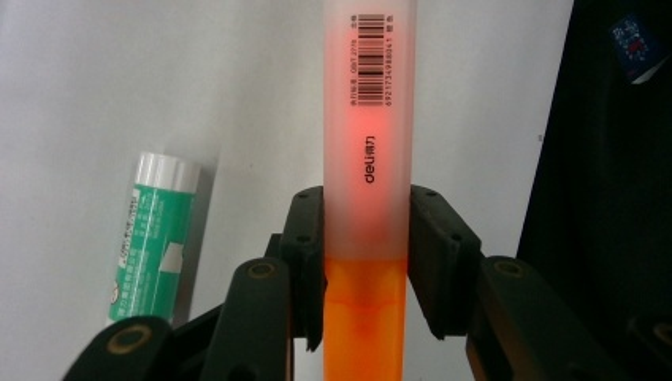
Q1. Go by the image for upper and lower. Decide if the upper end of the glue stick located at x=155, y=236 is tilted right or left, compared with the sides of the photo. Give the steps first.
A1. Ends: upper x=172, y=157; lower x=136, y=323
Result: Right

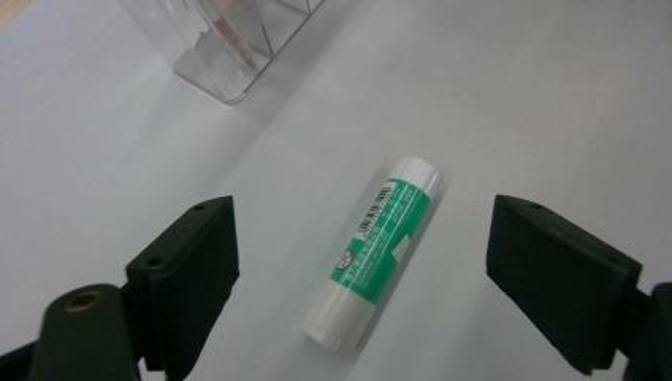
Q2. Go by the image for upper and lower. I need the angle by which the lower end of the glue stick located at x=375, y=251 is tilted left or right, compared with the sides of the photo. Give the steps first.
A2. Ends: lower x=325, y=347; upper x=421, y=159
Result: Left by 27°

